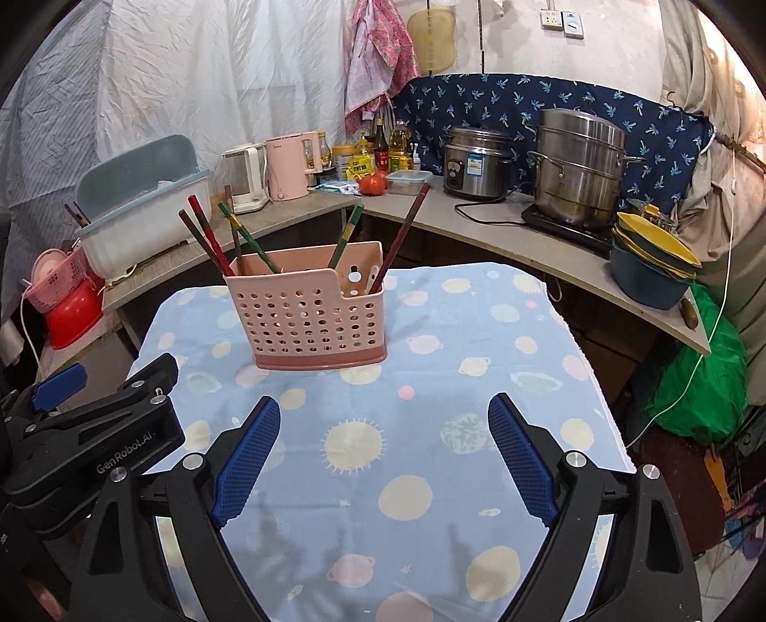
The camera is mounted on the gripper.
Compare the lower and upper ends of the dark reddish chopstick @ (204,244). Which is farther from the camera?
Lower.

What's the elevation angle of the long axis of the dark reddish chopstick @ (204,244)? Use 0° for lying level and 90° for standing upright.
72°.

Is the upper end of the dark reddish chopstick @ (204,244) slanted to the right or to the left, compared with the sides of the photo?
Left.

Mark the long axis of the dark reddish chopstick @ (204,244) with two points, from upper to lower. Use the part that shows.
(180,210) and (230,278)

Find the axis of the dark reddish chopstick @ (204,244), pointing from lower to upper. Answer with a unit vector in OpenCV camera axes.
x=-0.20, y=-0.58, z=-0.79

